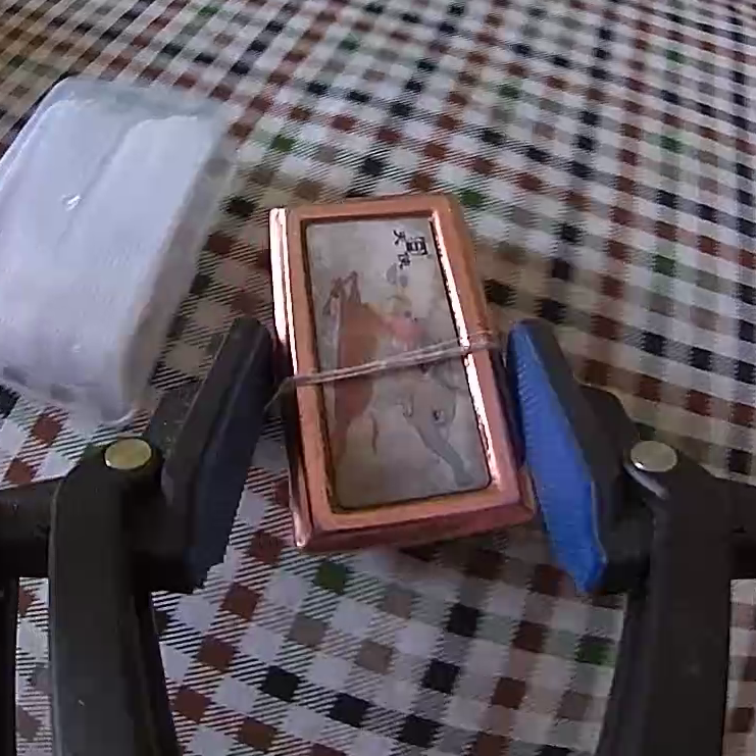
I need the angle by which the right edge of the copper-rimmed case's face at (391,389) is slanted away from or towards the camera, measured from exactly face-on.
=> away by 2°
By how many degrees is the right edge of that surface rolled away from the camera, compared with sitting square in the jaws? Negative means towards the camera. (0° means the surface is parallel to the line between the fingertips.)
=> 2
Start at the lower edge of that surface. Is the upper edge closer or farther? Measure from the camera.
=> farther
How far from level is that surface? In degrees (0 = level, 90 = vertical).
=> 3°
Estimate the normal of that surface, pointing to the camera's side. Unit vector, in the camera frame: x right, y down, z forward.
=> x=0.02, y=-0.33, z=-0.94
